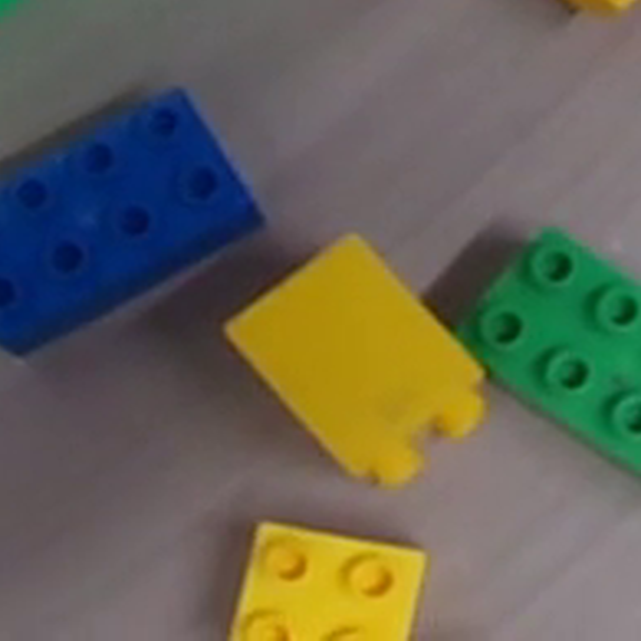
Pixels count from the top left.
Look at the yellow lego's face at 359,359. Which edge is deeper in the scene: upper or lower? the upper edge
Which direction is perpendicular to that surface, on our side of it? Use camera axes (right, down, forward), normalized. (-0.10, -0.17, -0.98)
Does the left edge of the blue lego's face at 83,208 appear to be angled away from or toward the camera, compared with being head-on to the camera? away from the camera
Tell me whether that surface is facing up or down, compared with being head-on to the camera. up
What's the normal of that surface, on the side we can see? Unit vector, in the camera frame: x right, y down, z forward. (-0.10, -0.16, -0.98)
